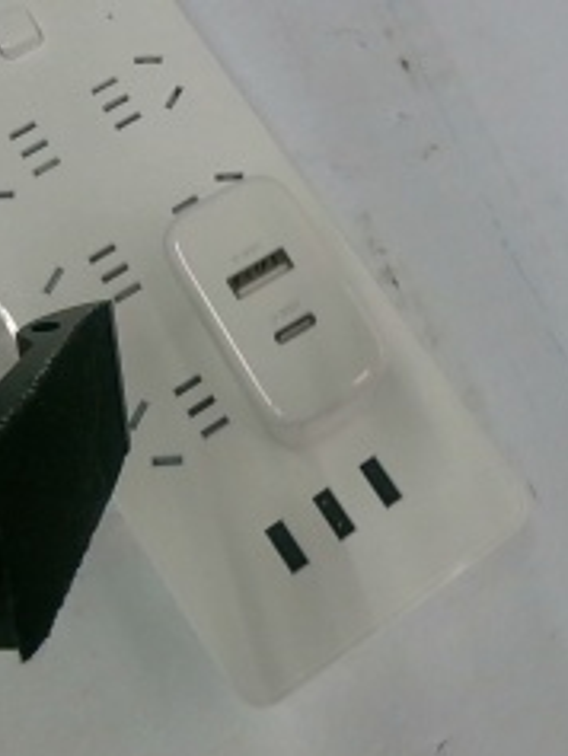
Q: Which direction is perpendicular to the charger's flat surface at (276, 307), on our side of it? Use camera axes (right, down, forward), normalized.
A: [0.02, -0.20, -0.98]
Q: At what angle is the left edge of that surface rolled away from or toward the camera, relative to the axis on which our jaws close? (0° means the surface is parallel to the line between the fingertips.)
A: toward the camera by 3°
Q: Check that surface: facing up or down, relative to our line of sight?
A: up
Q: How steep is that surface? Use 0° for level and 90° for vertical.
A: 1°
